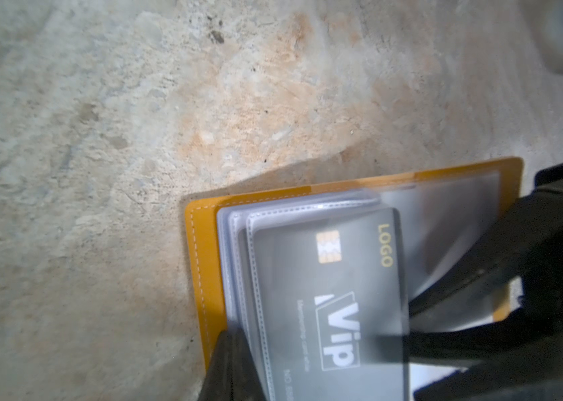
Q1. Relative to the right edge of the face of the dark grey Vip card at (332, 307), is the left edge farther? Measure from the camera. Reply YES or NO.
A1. NO

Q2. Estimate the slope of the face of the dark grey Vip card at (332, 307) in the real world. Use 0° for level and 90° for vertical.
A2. 18°

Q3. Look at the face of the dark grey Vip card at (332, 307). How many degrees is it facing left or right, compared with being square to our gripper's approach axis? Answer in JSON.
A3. {"direction": "right", "degrees": 2}

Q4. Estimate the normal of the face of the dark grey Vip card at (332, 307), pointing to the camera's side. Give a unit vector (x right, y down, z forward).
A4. x=0.26, y=0.05, z=-0.96

